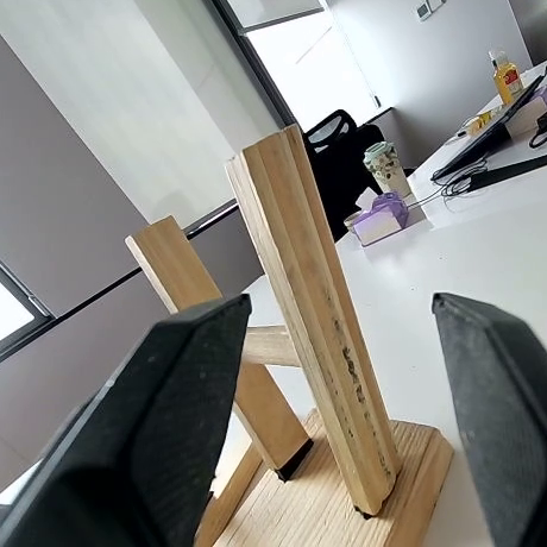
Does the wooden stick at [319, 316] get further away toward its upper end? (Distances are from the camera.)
nope
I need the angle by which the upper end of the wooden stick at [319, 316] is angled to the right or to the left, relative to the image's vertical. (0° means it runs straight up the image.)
left by 18 deg
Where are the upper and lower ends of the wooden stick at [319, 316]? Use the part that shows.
[260, 135] and [381, 511]
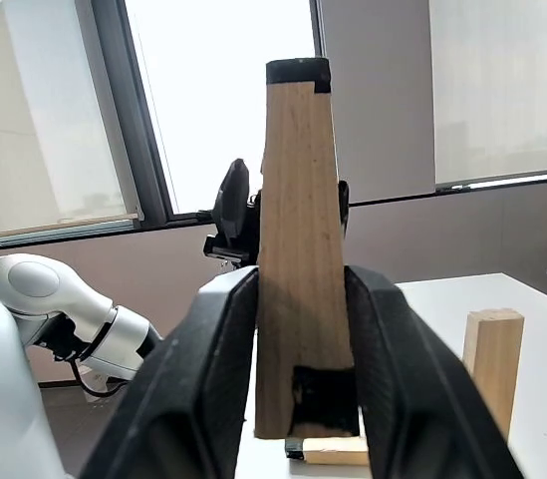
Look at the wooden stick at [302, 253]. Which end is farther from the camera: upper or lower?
upper
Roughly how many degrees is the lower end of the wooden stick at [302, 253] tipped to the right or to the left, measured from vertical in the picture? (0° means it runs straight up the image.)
right by 2 deg
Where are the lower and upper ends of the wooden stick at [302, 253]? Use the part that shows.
[308, 444] and [295, 58]
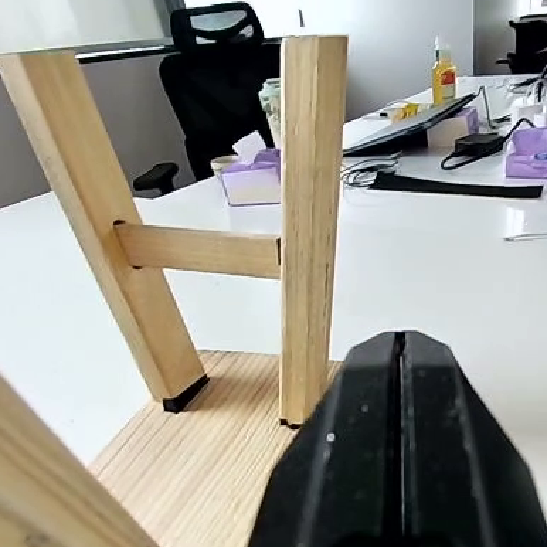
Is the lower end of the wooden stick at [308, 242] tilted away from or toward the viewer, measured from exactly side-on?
away
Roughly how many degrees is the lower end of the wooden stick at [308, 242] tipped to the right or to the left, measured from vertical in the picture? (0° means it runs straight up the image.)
left by 2 deg
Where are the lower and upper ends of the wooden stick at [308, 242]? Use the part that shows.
[300, 424] and [316, 31]
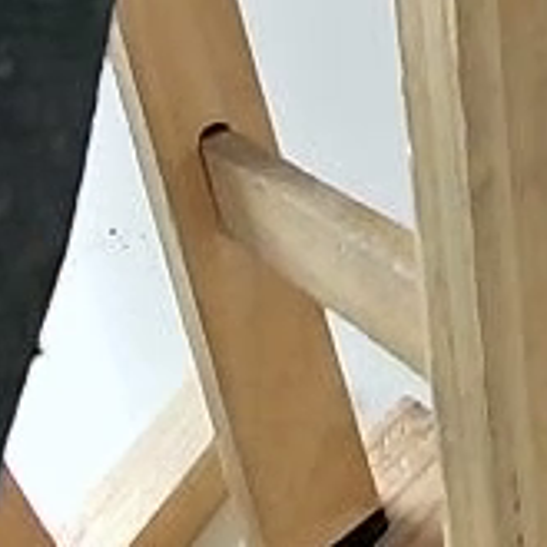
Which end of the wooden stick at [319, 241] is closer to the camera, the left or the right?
right
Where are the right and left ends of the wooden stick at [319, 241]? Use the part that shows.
[447, 334] and [197, 152]
